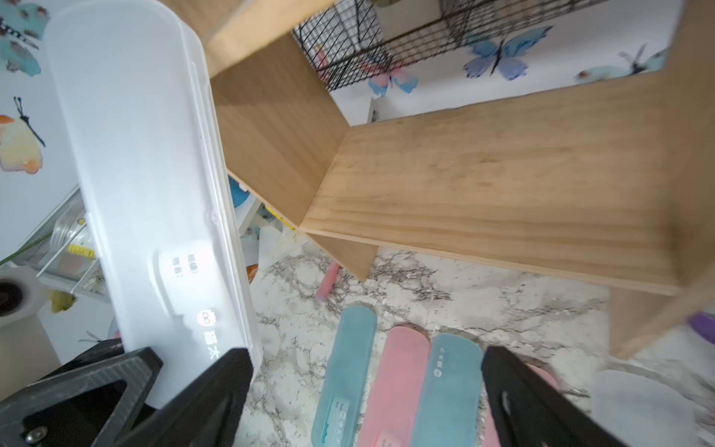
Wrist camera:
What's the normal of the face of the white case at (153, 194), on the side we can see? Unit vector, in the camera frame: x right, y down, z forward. [0.11, 0.09, -0.99]
